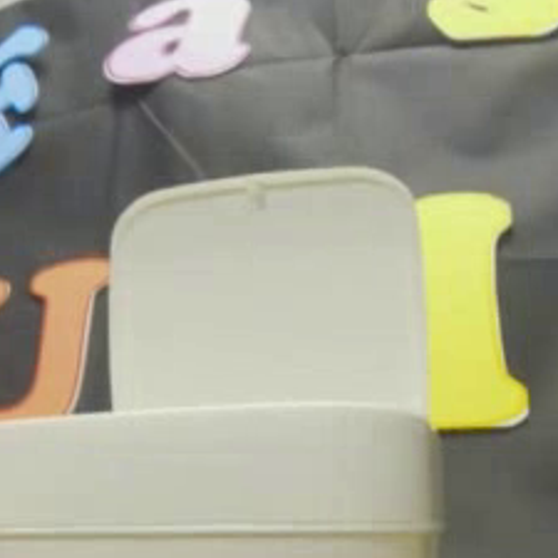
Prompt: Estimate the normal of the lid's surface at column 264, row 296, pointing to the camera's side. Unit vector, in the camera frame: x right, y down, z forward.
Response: x=-0.25, y=-0.29, z=-0.92

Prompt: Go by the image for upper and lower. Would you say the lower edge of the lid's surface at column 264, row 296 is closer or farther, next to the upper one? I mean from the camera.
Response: Closer.

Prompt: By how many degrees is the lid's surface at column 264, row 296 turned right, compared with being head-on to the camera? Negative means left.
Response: -16

